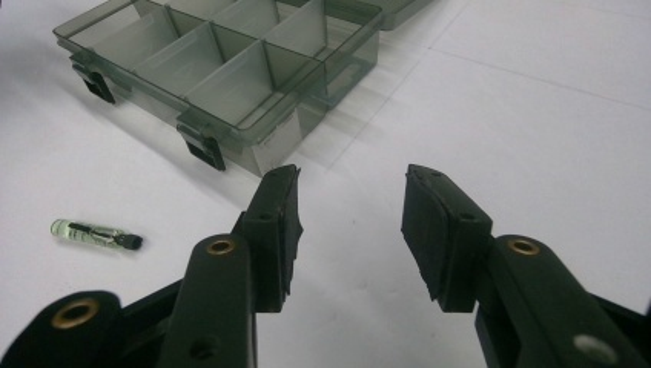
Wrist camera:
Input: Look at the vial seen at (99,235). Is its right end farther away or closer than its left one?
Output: Closer.
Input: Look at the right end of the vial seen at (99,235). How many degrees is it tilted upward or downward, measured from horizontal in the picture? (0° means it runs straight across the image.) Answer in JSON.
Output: {"direction": "down", "degrees": 11}
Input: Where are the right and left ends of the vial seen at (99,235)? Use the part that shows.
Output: (141,243) and (51,226)
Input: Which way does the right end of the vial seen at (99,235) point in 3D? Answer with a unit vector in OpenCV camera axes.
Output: [0.97, 0.12, -0.21]
